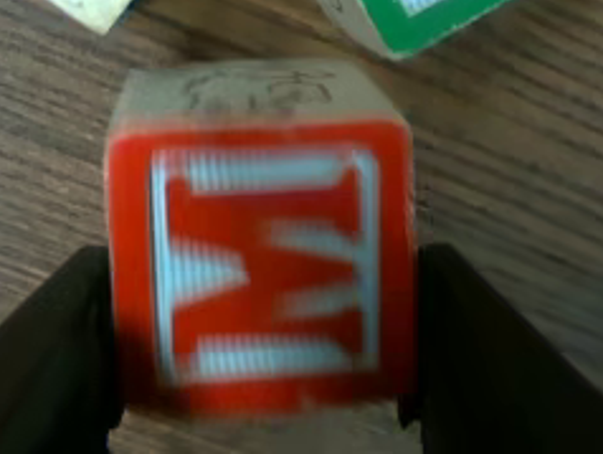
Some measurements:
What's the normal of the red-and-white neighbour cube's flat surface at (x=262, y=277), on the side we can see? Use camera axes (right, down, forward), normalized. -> [0.08, 0.32, -0.94]
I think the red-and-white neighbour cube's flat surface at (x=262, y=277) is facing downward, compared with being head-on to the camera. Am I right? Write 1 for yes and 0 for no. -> 1
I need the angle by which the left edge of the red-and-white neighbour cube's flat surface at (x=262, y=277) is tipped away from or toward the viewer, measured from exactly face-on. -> Toward by 2°
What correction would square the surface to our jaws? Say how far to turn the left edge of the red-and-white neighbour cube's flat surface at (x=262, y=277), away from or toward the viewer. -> Turn it away from the viewer by 3°
